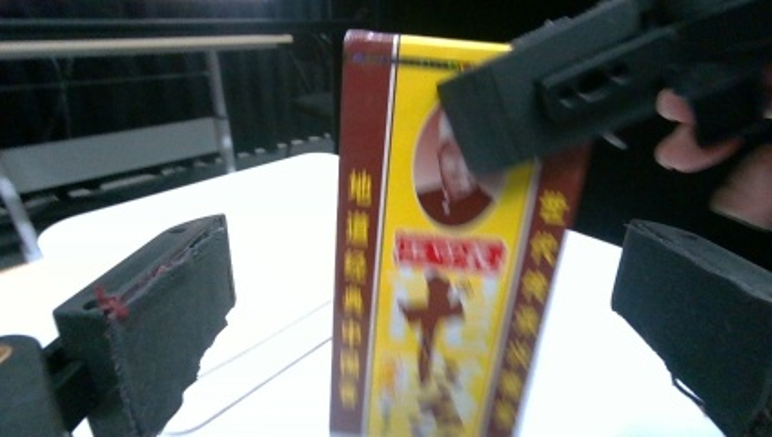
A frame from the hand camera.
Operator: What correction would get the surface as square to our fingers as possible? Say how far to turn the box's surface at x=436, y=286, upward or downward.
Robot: turn it 1 deg up
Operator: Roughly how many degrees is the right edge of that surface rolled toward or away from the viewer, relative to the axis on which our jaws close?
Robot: 8 deg toward
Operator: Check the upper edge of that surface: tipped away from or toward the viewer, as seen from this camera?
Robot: toward
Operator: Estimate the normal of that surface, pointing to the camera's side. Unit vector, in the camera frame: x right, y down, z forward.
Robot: [-0.14, 0.32, -0.94]
